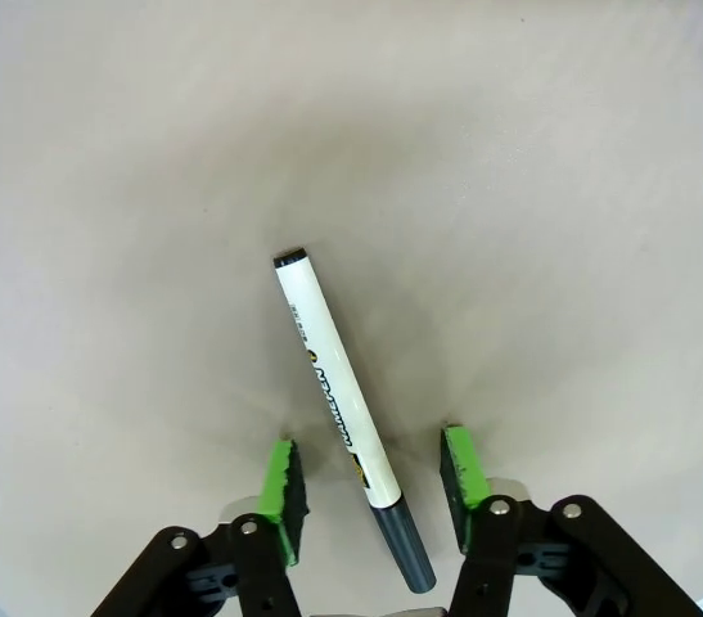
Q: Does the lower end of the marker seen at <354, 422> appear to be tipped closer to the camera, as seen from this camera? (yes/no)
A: no
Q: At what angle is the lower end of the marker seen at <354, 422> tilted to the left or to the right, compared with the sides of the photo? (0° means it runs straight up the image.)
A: to the right by 22°
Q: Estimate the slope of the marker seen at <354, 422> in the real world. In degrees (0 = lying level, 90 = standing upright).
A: 5°
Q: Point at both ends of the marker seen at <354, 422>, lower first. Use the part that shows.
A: <425, 591> and <286, 251>
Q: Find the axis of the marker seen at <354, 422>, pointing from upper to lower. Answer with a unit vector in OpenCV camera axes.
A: (0.34, 0.92, 0.21)
